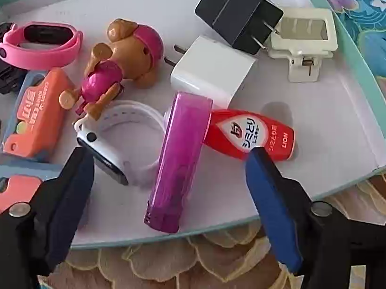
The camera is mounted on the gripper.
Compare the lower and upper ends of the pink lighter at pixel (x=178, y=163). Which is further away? lower
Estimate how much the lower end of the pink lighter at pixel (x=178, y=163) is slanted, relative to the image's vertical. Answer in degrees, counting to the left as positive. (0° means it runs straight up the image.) 15
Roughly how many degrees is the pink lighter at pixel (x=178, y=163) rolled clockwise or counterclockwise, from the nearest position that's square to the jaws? 13 degrees CW
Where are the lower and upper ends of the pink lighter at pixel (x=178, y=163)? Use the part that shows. (x=159, y=230) and (x=196, y=94)
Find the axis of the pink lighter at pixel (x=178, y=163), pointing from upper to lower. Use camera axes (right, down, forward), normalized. [-0.25, 0.93, 0.27]
